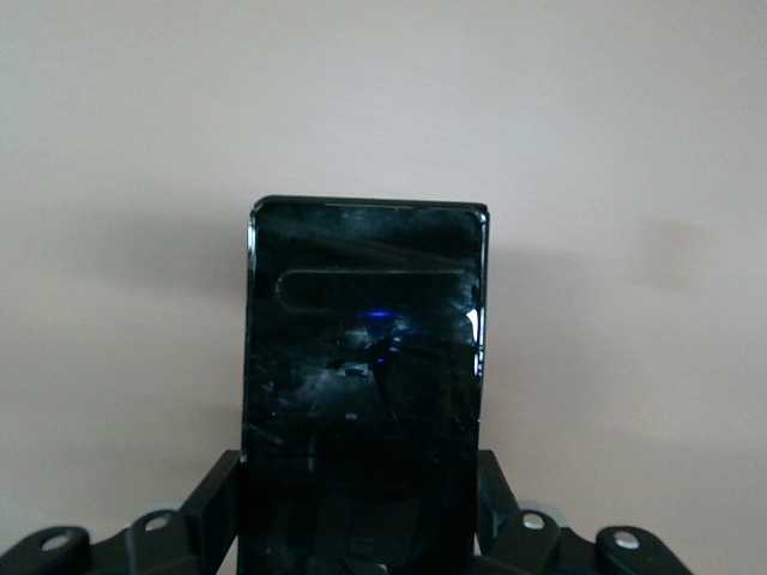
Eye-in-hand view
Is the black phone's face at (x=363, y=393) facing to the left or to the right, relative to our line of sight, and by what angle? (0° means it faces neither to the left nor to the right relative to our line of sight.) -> 3 degrees left
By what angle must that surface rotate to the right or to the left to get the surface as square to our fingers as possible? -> 0 degrees
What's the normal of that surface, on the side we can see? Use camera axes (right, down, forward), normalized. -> x=-0.02, y=0.01, z=-1.00
